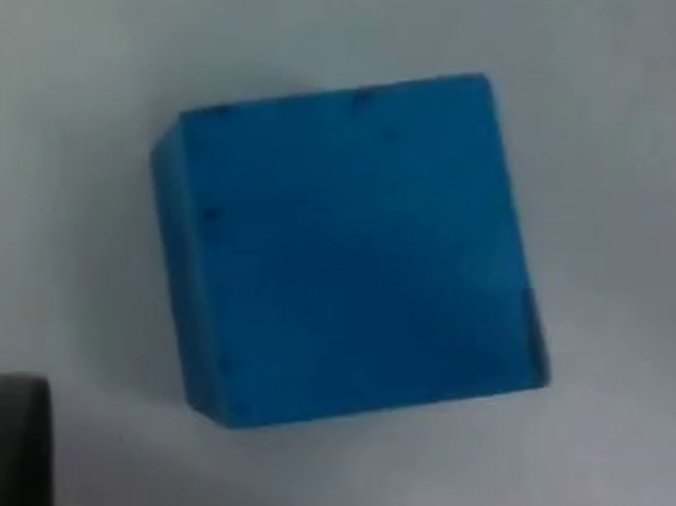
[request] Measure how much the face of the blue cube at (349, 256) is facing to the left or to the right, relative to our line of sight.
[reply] to the right by 12 degrees
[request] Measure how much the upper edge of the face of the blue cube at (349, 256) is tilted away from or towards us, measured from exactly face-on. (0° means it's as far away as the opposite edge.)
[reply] away from us by 6 degrees
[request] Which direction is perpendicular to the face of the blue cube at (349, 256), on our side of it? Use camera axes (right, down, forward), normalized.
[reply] x=0.19, y=-0.10, z=-0.98
